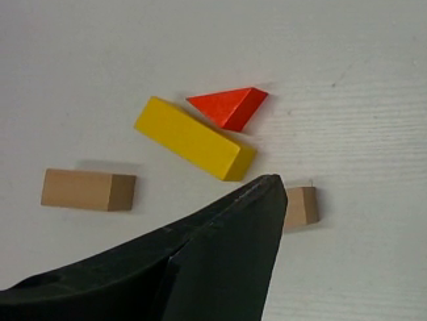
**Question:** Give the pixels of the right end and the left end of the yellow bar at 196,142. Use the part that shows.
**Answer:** 247,171 and 141,110

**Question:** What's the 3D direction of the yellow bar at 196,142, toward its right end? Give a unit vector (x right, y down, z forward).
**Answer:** (0.77, 0.48, -0.43)

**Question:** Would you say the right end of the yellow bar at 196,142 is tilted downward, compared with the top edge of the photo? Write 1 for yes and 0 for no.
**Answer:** 1

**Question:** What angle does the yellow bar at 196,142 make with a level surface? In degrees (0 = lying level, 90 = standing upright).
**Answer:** 0°

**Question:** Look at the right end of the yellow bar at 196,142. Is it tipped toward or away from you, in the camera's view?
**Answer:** Toward

